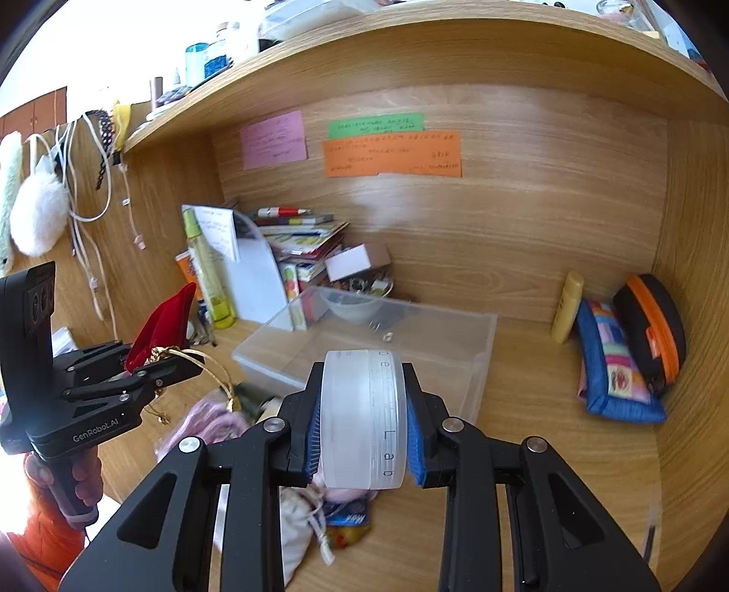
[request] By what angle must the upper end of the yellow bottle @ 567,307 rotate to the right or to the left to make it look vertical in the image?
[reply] turn it to the left by 17°
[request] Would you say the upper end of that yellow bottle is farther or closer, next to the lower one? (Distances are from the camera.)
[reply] closer
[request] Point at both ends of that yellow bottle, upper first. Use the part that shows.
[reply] 577,272 and 556,342
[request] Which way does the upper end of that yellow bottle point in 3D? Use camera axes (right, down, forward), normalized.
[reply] x=-0.12, y=-0.84, z=-0.53
